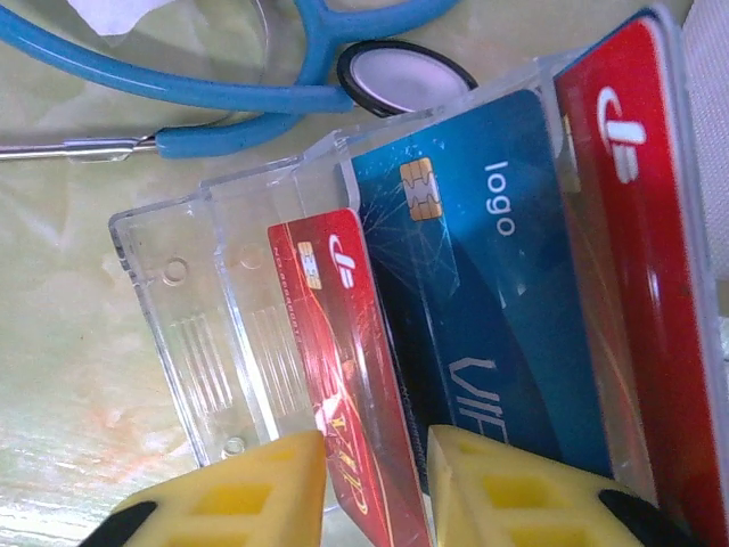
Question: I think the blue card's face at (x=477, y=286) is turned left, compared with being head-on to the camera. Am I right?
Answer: yes

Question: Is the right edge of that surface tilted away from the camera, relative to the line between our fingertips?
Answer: no

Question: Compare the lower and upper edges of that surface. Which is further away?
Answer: lower

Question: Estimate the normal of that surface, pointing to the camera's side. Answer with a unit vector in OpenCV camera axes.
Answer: [-0.75, 0.24, -0.61]

